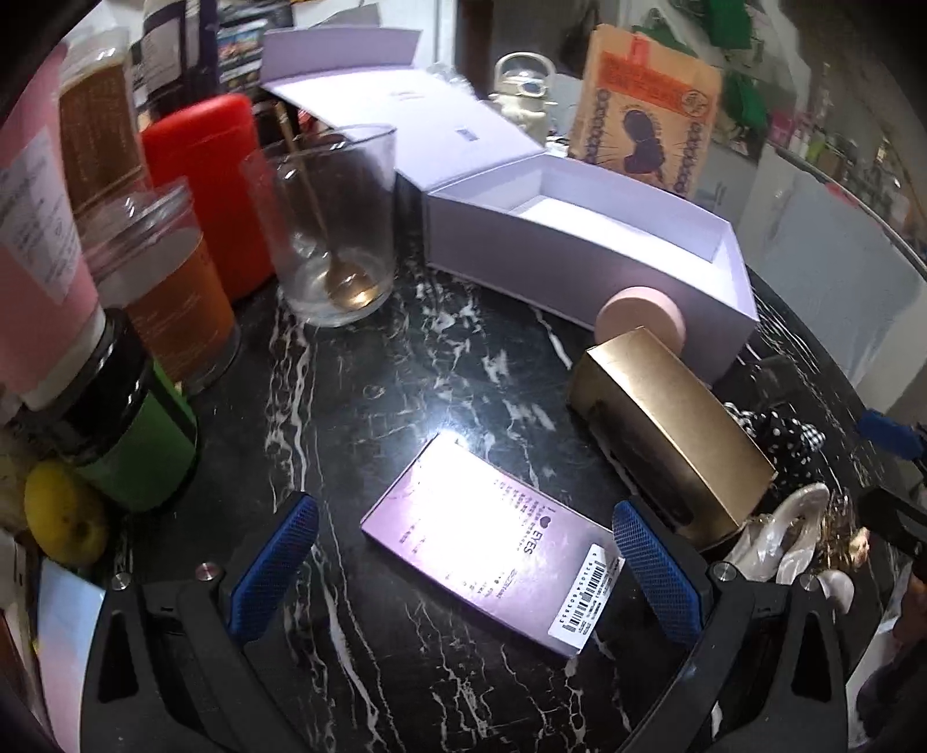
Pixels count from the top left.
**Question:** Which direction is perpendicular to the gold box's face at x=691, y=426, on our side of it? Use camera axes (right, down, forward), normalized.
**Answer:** x=0.03, y=-0.66, z=-0.75

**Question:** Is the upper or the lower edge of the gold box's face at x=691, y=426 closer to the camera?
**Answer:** the lower edge

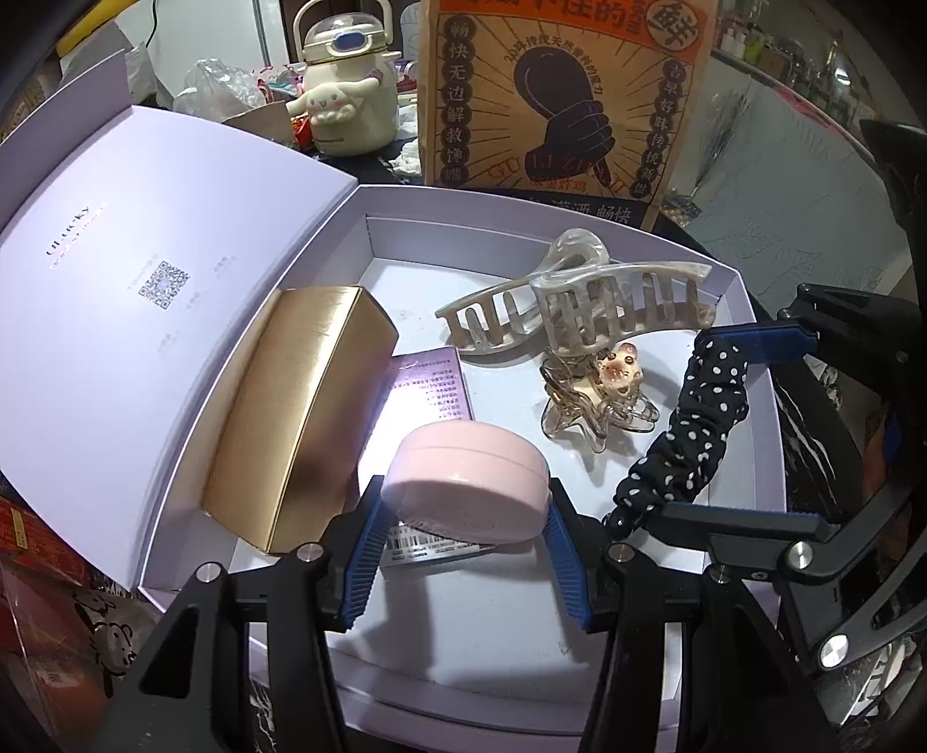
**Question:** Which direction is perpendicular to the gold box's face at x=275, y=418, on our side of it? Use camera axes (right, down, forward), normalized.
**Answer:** x=-0.20, y=-0.42, z=-0.88

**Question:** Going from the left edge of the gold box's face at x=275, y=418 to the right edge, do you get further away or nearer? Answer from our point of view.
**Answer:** nearer

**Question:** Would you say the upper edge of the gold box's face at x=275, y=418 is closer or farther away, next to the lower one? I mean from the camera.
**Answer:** farther away

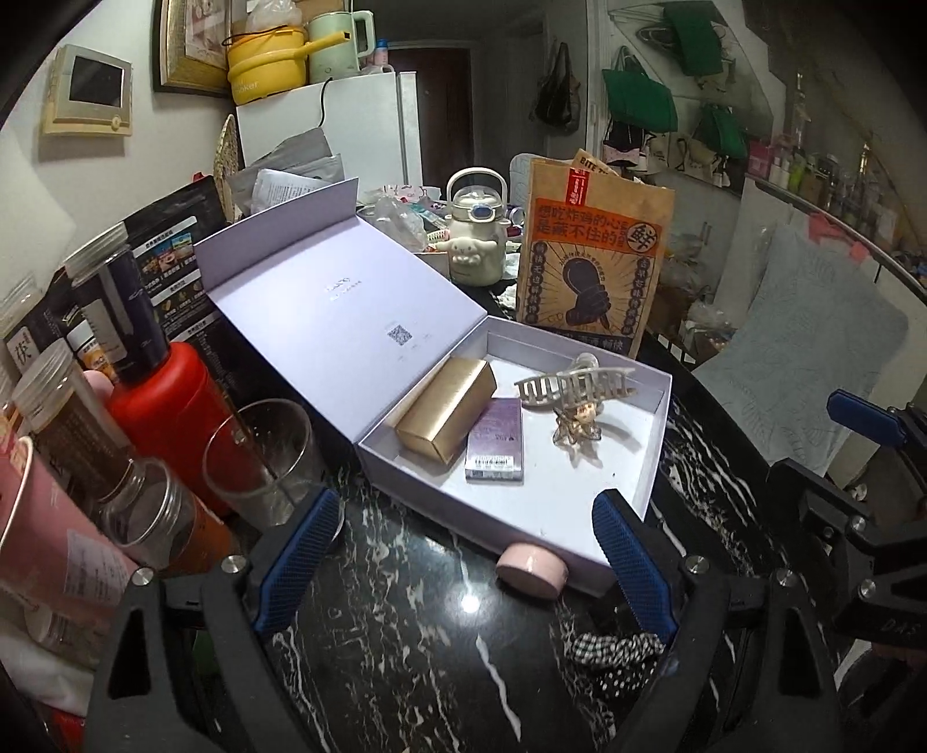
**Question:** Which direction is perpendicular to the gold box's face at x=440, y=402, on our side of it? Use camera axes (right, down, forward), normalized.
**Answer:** x=-0.27, y=-0.72, z=-0.64

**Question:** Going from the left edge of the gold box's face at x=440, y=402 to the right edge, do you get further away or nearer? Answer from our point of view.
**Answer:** nearer

